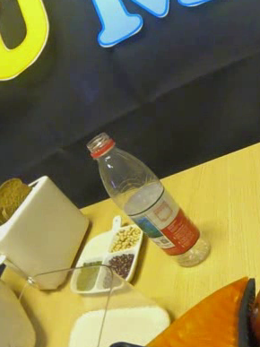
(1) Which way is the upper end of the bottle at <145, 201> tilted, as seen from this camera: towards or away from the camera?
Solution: towards the camera
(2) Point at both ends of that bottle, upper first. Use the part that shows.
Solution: <95, 136> and <201, 261>
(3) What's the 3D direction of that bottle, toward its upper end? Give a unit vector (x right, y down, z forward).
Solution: [-0.57, -0.80, -0.17]
